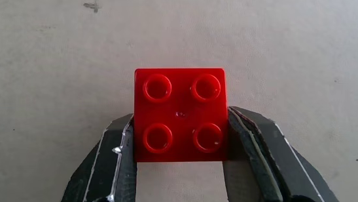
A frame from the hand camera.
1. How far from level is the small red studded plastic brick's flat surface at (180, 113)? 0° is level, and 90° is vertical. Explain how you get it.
Normal (right, down, forward): x=0.06, y=-0.06, z=-1.00
Up: x=0.14, y=-0.20, z=-0.97
Result: 9°
